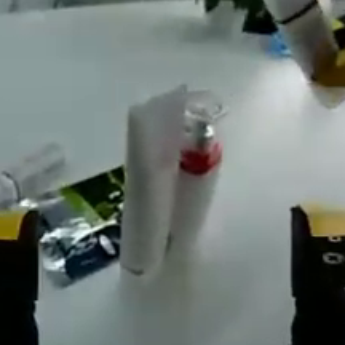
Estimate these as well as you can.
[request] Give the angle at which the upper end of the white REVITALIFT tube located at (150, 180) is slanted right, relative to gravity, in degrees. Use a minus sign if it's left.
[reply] -1
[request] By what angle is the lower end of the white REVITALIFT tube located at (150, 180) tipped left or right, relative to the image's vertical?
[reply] Left by 6°.
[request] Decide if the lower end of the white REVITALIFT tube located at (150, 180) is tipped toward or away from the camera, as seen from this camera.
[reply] Away.
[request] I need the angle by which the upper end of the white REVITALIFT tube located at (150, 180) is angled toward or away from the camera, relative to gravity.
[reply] Away by 3°.
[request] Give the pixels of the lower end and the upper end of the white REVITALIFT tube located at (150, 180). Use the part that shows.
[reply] (140, 275) and (160, 84)
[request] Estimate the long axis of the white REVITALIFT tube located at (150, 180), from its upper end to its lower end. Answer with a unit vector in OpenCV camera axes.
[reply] x=-0.11, y=0.82, z=0.57
